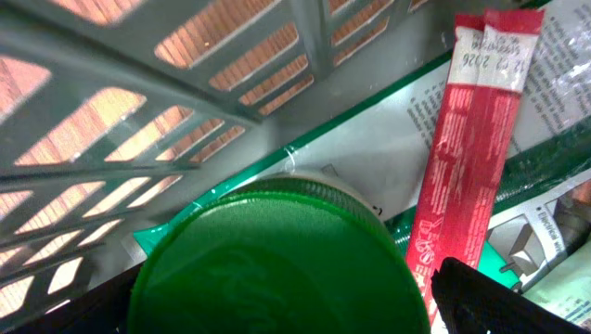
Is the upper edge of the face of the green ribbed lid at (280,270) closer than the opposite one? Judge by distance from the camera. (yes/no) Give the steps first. Normal (right, down, forward): x=-0.08, y=0.12, z=-0.99
Result: Yes
